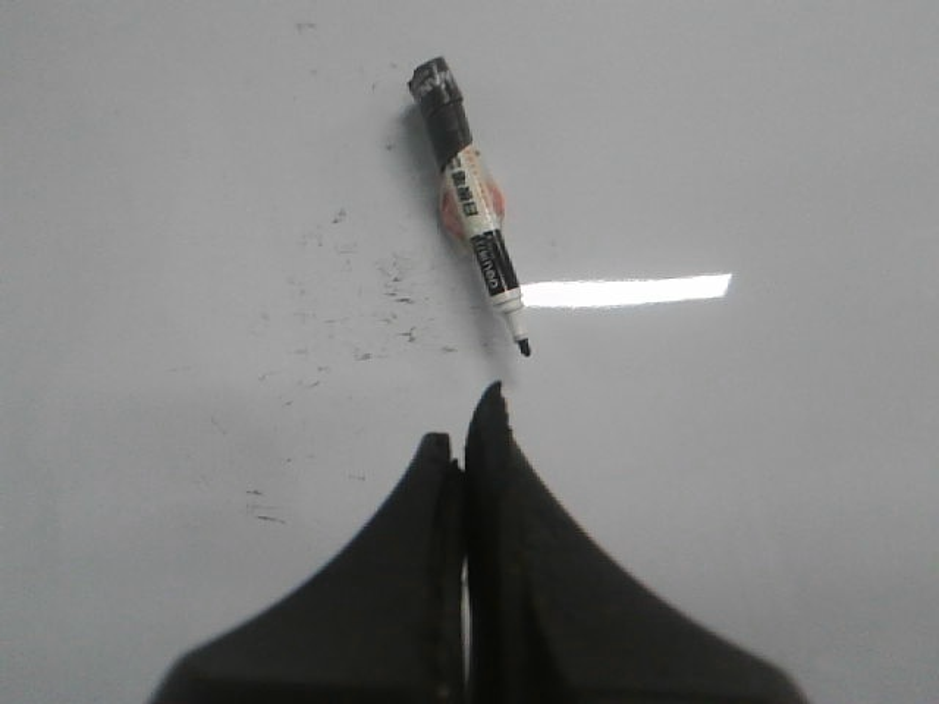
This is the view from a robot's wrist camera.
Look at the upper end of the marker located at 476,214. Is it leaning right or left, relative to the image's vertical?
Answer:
Left.
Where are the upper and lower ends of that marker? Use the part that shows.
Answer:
426,62 and 523,357
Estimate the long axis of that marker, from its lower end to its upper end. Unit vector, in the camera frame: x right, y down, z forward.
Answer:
(-0.31, -0.95, -0.04)
